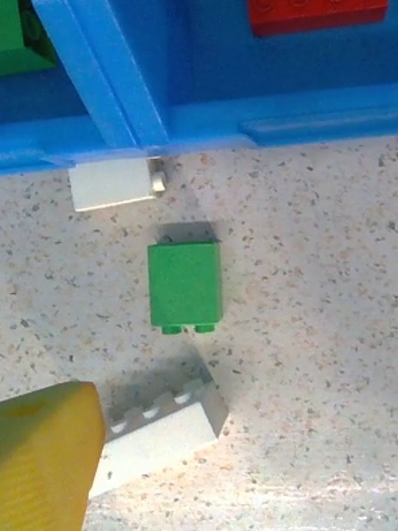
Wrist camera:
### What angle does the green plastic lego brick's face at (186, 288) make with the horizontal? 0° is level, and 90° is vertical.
1°

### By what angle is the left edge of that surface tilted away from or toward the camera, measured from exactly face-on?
13° away

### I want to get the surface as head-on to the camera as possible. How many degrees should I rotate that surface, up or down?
turn it 7° up

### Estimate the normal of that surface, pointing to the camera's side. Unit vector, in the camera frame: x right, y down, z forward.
(-0.19, 0.07, -0.98)

